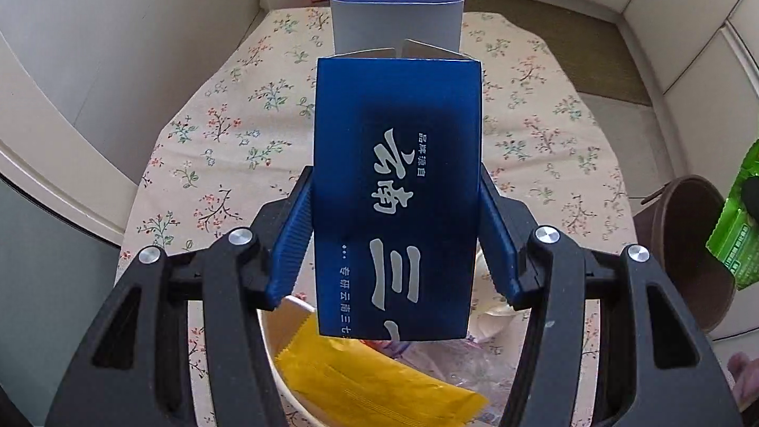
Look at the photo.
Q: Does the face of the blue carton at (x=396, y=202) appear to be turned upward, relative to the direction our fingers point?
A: Yep
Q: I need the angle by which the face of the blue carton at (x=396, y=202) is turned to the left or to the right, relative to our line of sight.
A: Left by 1°
